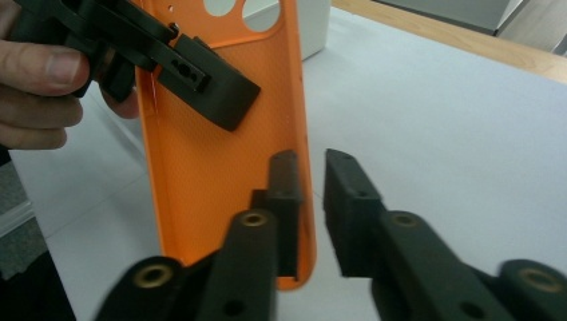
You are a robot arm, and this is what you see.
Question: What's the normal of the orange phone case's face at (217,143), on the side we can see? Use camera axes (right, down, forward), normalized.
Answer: x=-0.24, y=0.17, z=-0.96

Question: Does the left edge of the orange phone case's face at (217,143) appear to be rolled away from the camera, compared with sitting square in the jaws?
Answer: Yep

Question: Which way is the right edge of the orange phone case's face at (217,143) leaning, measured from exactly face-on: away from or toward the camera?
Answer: Toward the camera

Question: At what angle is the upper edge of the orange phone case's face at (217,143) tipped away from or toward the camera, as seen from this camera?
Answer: Toward the camera by 7°

